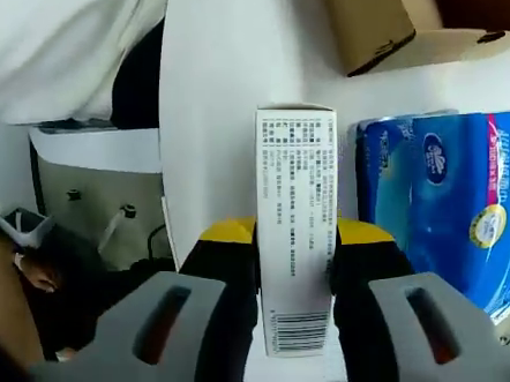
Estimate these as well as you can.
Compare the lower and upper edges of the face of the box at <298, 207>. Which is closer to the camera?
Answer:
the upper edge
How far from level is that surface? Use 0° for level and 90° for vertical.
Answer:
2 degrees
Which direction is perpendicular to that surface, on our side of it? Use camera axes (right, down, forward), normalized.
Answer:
[-0.07, 0.22, -0.97]
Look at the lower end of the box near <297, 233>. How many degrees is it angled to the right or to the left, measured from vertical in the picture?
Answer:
to the left by 1 degree
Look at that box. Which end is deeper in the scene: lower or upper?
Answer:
the lower end
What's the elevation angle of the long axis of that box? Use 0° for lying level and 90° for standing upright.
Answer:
1 degree
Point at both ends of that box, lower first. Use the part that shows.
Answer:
<294, 356> and <298, 105>
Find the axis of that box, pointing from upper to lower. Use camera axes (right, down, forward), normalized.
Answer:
[0.00, 0.98, 0.22]
